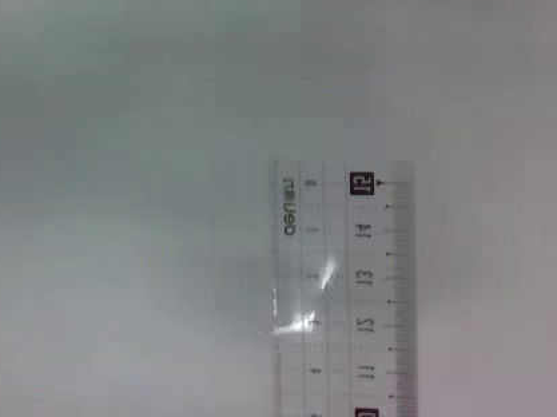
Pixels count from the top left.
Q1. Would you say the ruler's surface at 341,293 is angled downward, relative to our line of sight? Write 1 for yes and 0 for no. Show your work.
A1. Normal (right, down, forward): (0.19, -0.28, -0.94)
Result: 0

